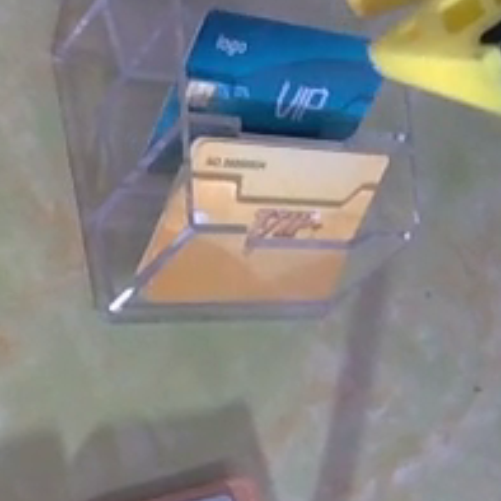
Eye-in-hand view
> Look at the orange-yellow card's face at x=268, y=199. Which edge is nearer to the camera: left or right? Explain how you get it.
Normal (right, down, forward): (0.64, 0.46, -0.62)
Result: the left edge
